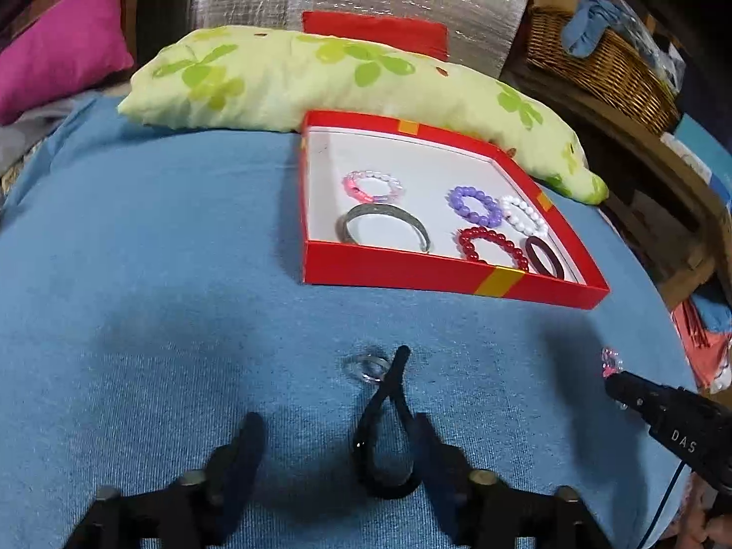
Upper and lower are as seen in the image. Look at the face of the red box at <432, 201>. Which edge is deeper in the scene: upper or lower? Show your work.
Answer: Normal (right, down, forward): [0.19, -0.68, -0.71]
Result: upper
